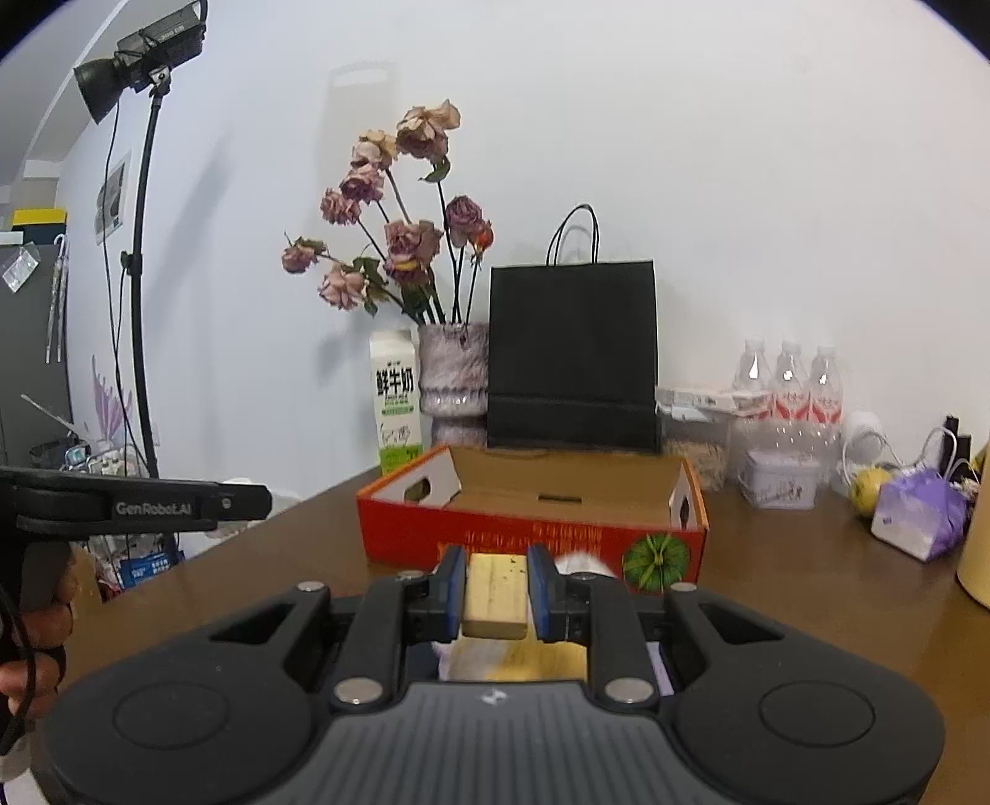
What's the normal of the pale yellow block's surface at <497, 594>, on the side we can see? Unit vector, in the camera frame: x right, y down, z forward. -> x=0.08, y=-0.83, z=-0.55
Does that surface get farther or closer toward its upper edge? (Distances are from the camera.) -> Farther
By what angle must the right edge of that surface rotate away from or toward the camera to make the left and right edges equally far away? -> Turn it 6° toward the camera
